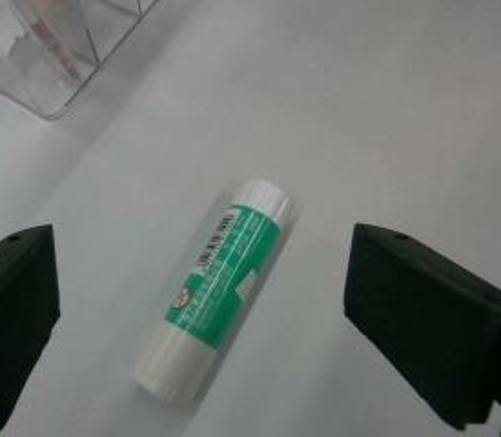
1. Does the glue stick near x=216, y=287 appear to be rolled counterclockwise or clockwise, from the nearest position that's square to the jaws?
clockwise
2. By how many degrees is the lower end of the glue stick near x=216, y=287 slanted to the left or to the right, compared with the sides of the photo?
to the left by 27°
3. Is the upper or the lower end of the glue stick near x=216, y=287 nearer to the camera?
the lower end
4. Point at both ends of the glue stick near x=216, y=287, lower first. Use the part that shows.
x=159, y=398 and x=269, y=183
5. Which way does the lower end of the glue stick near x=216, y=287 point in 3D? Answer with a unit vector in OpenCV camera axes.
(-0.42, 0.84, -0.34)
